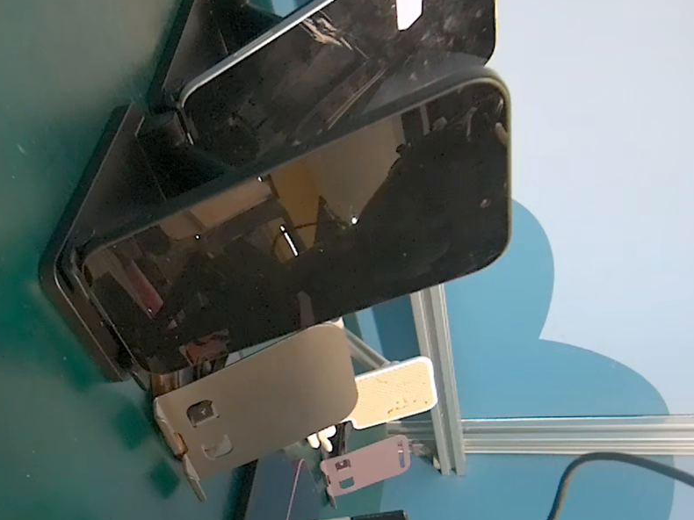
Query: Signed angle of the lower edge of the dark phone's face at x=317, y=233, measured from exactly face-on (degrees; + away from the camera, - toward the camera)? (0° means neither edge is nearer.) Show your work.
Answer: Normal (right, down, forward): [0.21, 0.64, -0.74]
Result: 38
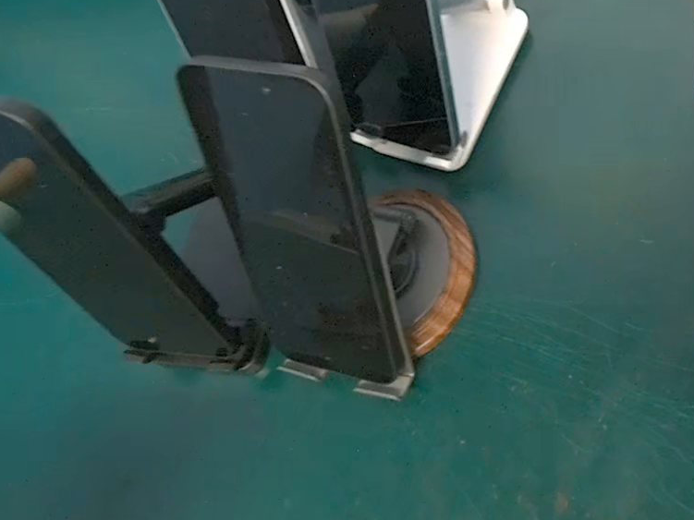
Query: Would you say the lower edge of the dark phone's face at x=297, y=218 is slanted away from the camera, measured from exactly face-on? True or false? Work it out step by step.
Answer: Normal (right, down, forward): [-0.52, 0.58, -0.62]
Result: true
